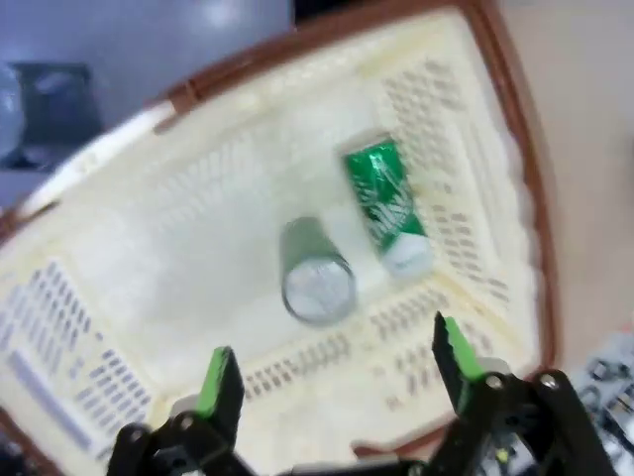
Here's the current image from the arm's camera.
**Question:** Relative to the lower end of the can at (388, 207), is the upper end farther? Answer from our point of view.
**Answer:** No.

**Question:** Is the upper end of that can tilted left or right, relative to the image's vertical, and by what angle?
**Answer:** 17° left.

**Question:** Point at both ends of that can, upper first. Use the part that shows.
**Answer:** (365, 136) and (408, 278)

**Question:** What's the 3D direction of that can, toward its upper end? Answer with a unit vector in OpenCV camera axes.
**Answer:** x=-0.34, y=-0.89, z=-0.31

